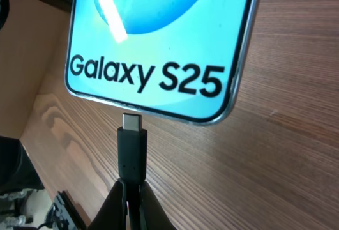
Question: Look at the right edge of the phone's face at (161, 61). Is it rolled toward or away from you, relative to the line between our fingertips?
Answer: Toward me

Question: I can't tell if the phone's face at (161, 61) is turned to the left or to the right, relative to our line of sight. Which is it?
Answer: To the left

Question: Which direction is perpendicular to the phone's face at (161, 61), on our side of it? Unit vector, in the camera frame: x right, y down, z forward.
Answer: x=-0.37, y=0.02, z=-0.93

